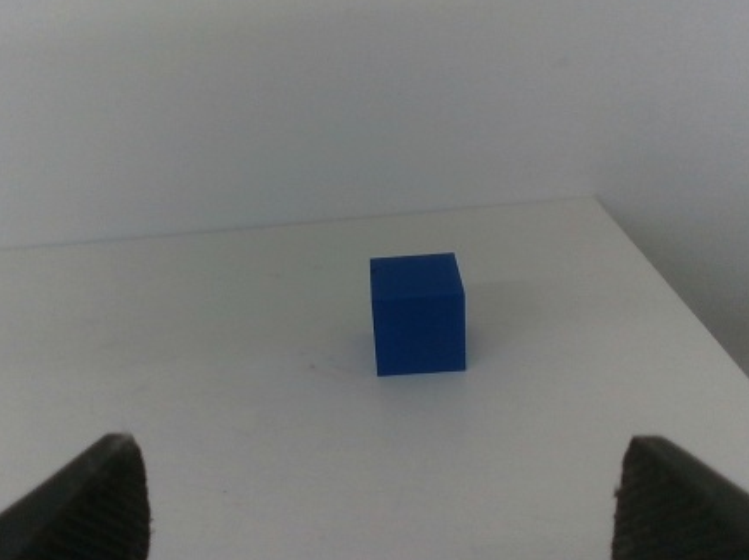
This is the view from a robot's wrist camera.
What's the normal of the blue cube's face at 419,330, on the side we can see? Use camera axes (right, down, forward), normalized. x=0.04, y=0.50, z=-0.87
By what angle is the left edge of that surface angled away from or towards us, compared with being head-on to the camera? 6° towards us
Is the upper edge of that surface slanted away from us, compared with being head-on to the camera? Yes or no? no
